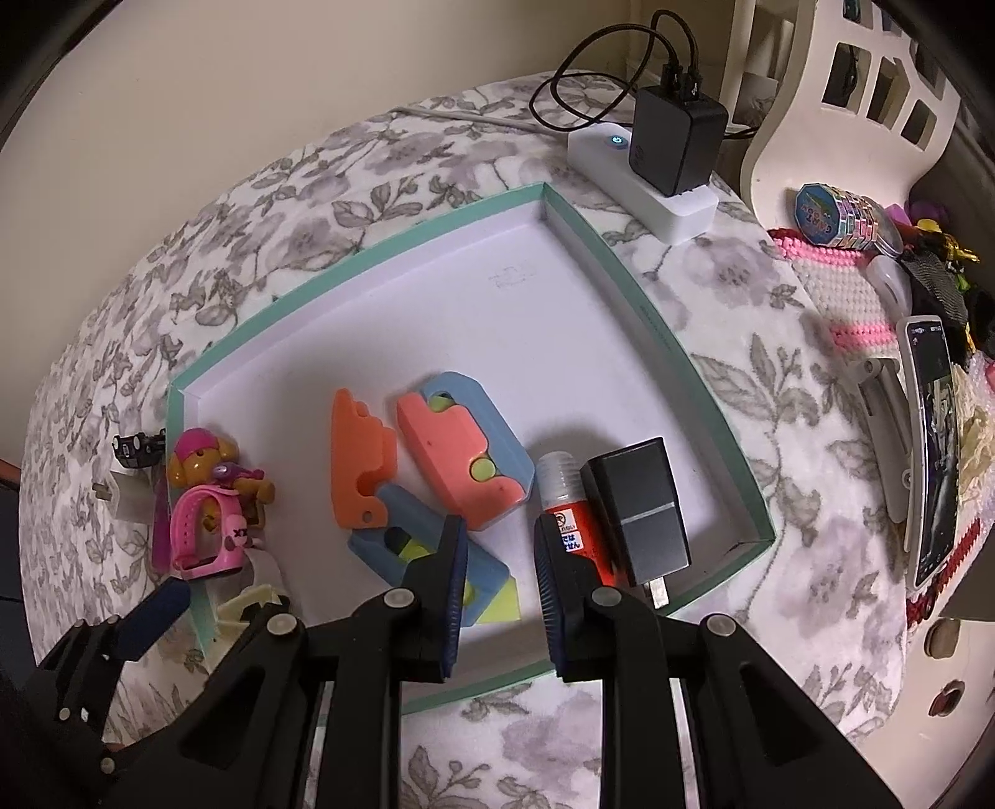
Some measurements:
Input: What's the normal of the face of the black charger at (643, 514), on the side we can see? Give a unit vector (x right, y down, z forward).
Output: [-0.13, -0.23, -0.96]
